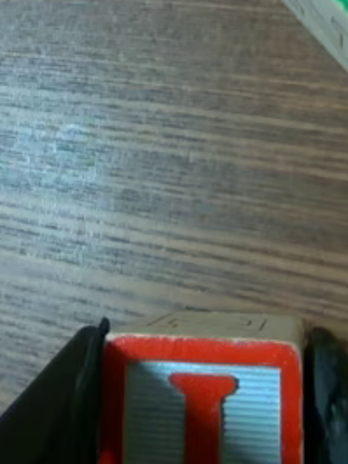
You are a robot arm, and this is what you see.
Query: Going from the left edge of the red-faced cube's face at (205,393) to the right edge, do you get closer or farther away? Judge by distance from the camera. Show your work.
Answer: Normal (right, down, forward): (-0.19, 0.09, -0.98)
Result: closer
